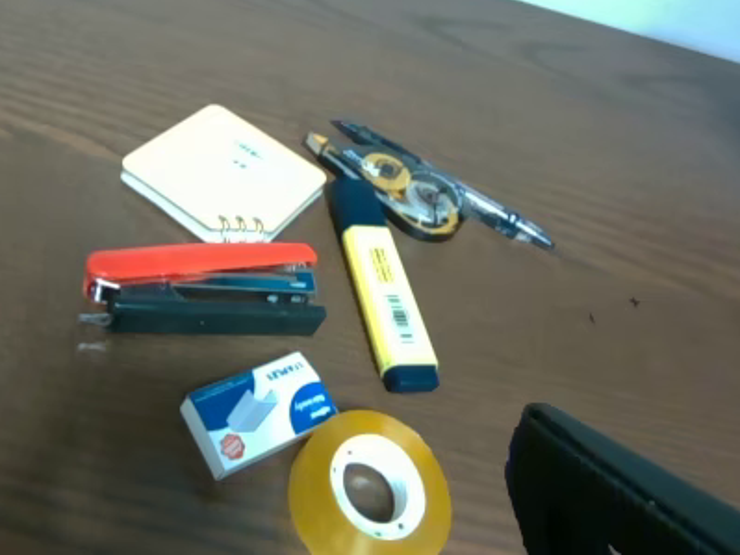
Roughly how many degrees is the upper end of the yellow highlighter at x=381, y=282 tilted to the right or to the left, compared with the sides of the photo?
18 degrees left.
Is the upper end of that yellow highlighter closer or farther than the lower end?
Farther.
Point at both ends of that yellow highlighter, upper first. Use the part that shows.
x=346, y=176 and x=417, y=393
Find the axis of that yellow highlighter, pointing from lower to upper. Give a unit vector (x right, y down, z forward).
(-0.25, -0.81, 0.53)
